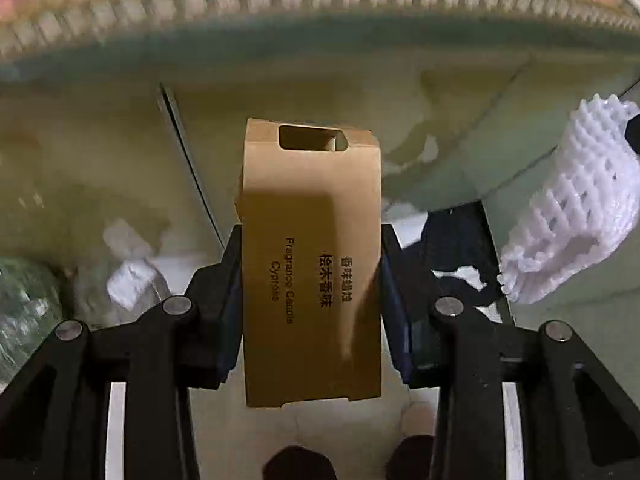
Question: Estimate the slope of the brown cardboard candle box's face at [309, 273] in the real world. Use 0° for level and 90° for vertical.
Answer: 14°

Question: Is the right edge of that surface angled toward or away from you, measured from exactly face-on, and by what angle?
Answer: 7° away from me

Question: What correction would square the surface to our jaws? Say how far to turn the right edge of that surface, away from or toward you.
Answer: turn it 7° toward me

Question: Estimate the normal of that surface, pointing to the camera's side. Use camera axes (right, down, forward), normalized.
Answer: x=0.15, y=0.04, z=-0.99

